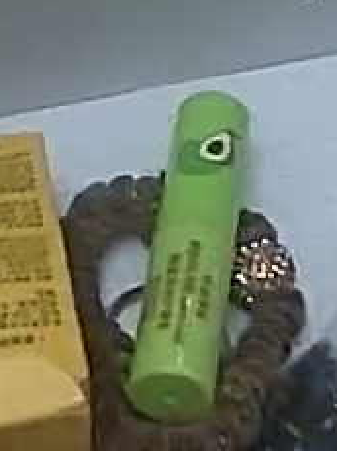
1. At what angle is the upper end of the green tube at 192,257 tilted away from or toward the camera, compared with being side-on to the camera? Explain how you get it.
Ends: upper 217,92; lower 166,422
Axis, lower to upper (right, down, forward): x=0.12, y=-0.71, z=0.69
Result: 43° away from the camera
